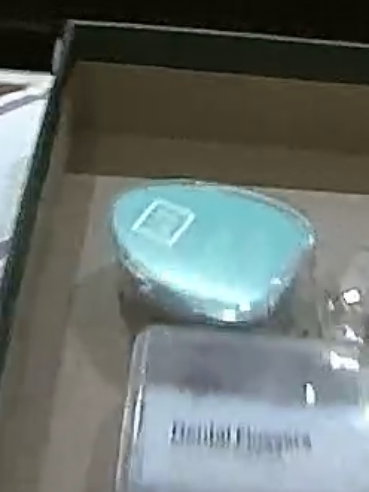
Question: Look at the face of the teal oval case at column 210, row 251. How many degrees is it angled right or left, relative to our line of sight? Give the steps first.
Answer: Normal (right, down, forward): [0.03, -0.64, -0.76]
Result: 4 deg right

